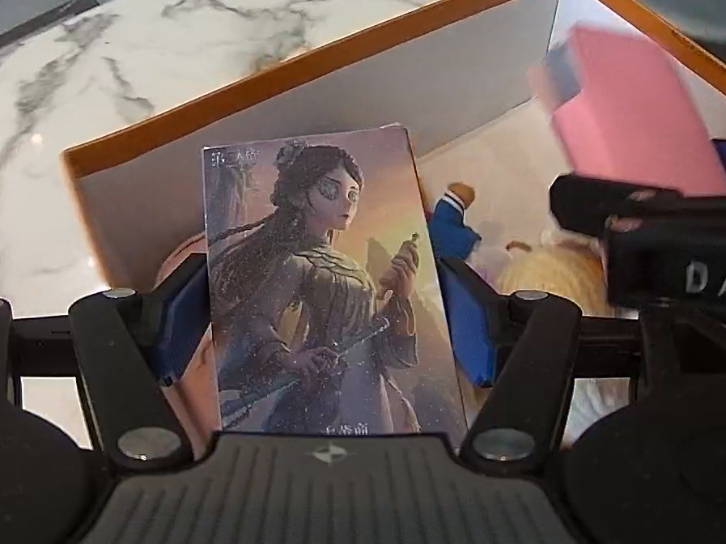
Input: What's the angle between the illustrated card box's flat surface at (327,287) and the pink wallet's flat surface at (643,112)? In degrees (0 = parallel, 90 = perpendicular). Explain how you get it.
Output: Normal (right, down, forward): x=0.07, y=-0.30, z=-0.95
Other normal: x=0.22, y=-0.34, z=-0.92
Result: 9 deg
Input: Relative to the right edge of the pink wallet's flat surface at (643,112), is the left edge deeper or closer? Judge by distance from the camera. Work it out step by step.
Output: Normal (right, down, forward): x=0.22, y=-0.34, z=-0.92
Result: closer
